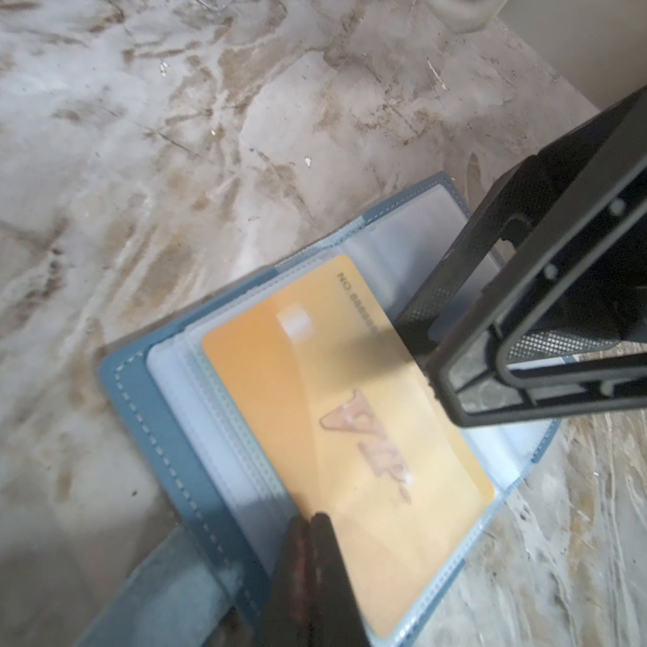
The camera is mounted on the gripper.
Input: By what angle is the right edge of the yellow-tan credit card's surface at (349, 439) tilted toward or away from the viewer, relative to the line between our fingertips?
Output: Away by 20°.
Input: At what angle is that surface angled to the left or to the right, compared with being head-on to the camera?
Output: Right by 27°.
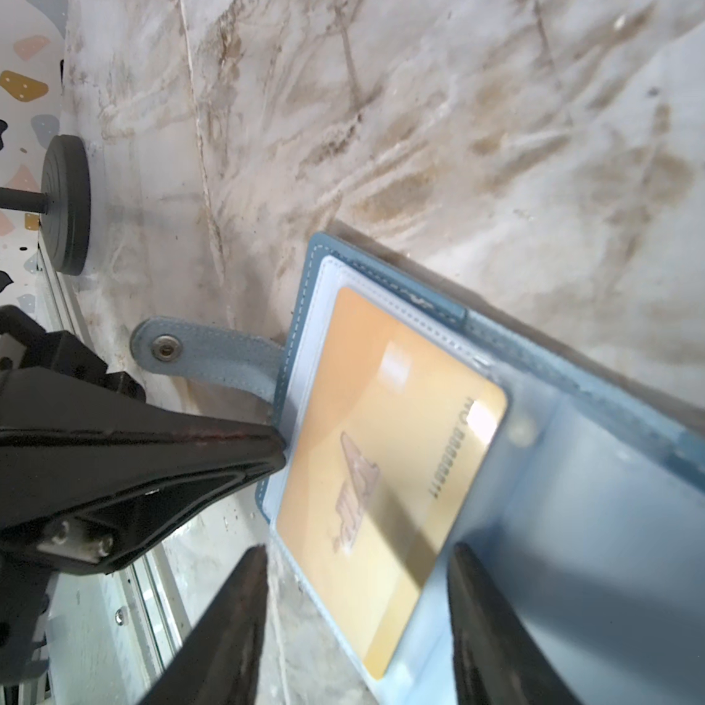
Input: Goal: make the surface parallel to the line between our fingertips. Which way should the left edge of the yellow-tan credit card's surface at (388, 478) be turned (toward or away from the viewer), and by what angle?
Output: Turn it toward the viewer by 46°.
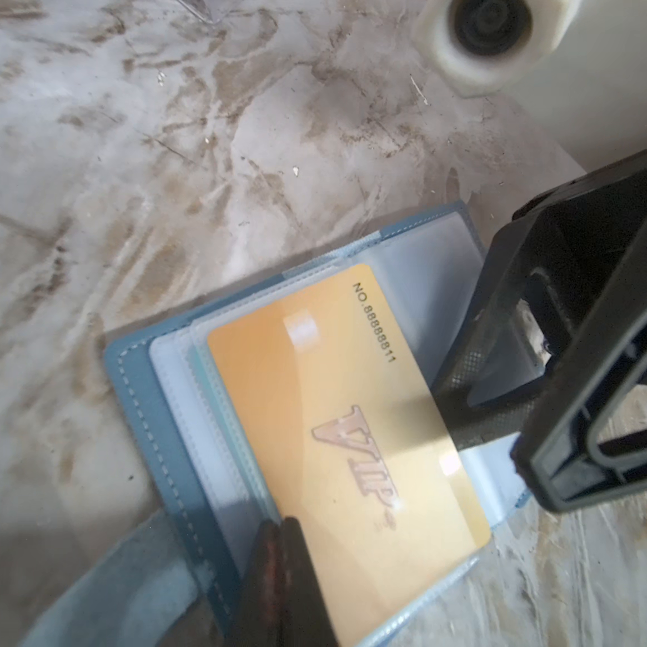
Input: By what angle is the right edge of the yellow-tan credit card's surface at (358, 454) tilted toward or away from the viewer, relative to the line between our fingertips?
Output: Away by 11°.
